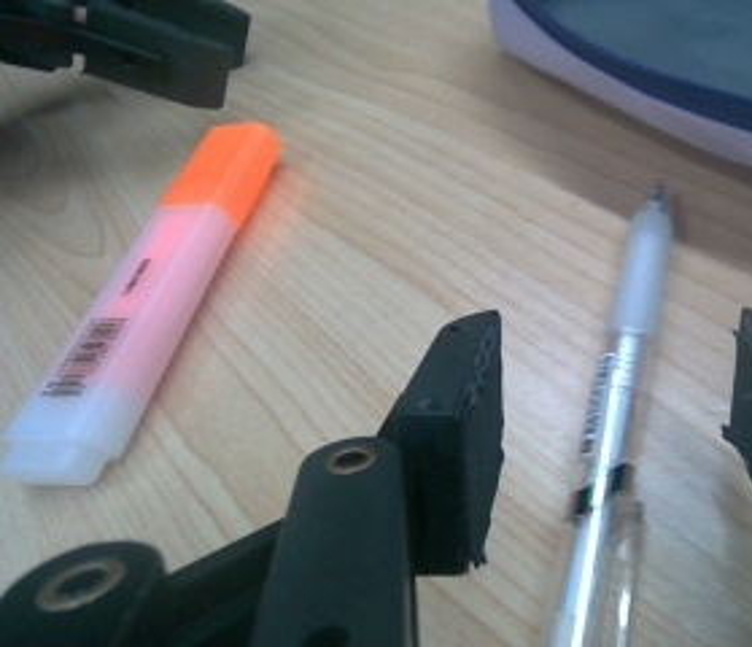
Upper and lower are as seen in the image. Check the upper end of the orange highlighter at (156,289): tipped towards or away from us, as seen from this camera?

away from us

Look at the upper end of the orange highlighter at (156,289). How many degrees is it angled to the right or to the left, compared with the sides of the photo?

31 degrees to the right

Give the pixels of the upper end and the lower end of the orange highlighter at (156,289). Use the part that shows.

(256,120) and (39,486)

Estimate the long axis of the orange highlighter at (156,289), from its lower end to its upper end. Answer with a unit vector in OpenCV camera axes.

x=0.24, y=-0.82, z=0.52

